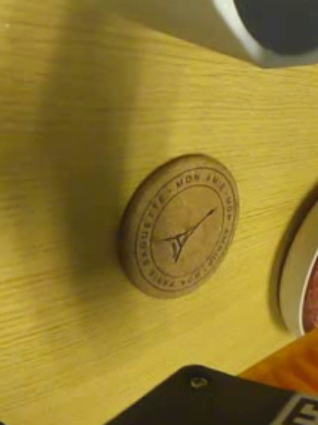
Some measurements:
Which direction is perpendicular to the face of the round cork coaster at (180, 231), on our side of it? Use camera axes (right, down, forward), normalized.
(0.70, 0.33, -0.64)
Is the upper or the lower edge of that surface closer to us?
The upper edge
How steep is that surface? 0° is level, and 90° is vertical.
1°
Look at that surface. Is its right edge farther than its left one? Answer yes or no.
Yes
